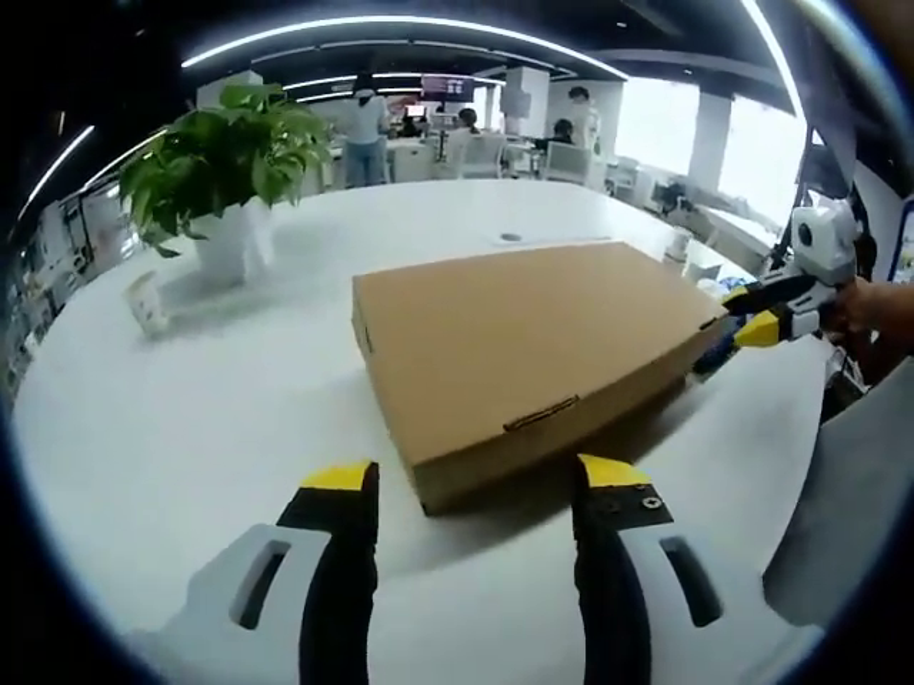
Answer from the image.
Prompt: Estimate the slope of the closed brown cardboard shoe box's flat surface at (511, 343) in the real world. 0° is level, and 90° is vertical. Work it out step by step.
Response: Normal (right, down, forward): x=0.01, y=-0.76, z=-0.65
Up: x=0.03, y=-0.76, z=-0.65
Result: 1°

